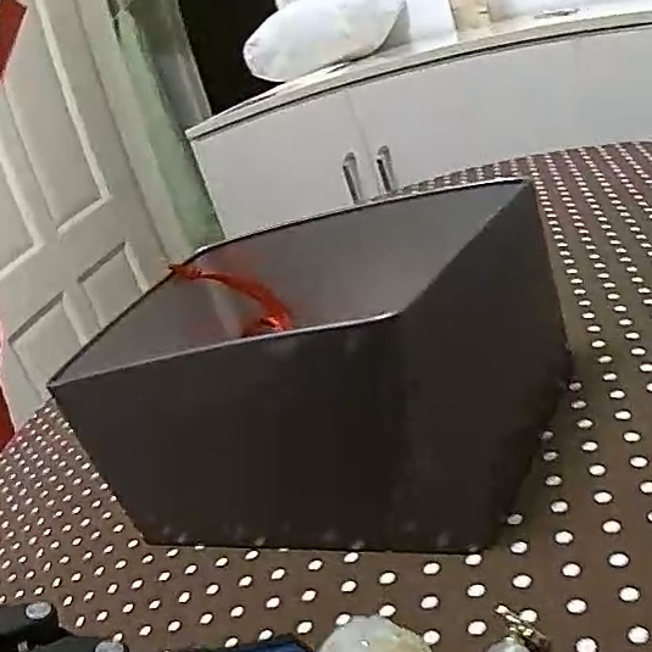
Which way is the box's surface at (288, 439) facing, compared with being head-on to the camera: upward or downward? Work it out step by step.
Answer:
Normal (right, down, forward): [-0.47, 0.50, -0.73]
Result: down
